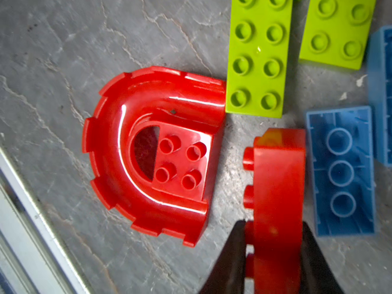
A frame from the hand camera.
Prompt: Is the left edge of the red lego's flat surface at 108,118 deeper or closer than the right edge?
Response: deeper

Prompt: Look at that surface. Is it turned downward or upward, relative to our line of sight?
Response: down

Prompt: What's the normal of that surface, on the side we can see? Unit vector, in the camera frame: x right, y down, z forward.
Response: [-0.40, 0.27, -0.88]

